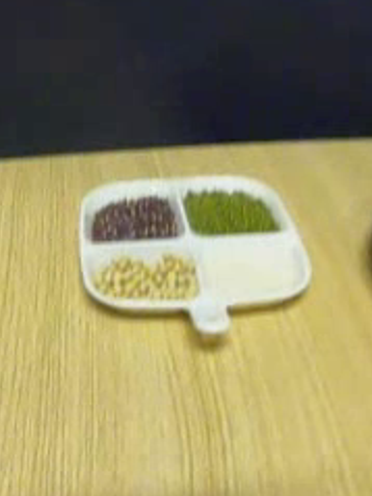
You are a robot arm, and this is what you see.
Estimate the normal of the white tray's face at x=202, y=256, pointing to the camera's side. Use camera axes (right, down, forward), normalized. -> x=-0.01, y=-0.82, z=-0.58
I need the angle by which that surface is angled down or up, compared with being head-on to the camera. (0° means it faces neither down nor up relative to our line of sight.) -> 54 degrees up.
